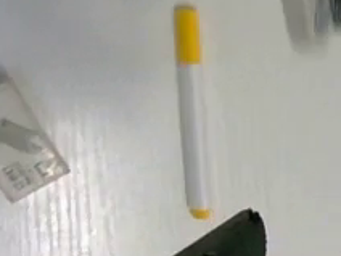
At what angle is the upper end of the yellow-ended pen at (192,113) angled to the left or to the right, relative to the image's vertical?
3 deg to the left.
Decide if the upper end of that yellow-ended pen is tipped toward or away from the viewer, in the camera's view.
Toward the viewer.
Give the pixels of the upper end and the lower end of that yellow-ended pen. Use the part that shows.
(186,5) and (198,219)
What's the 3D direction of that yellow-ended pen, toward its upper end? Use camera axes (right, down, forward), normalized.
(-0.06, -0.98, -0.20)
